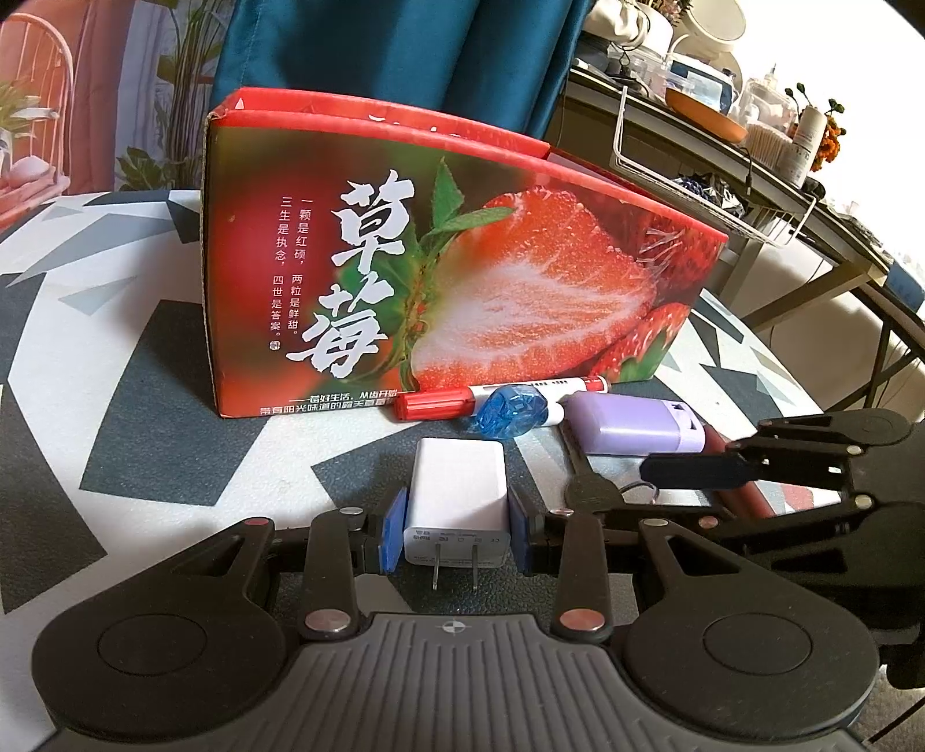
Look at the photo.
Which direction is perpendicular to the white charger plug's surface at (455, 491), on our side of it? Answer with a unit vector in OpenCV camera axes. x=0.04, y=-0.82, z=-0.57
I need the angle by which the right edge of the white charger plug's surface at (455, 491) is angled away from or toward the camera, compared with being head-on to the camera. Away from the camera by 2°.
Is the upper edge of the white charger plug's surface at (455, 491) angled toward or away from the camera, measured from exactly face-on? Away from the camera.
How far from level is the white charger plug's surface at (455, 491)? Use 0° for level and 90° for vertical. 14°.
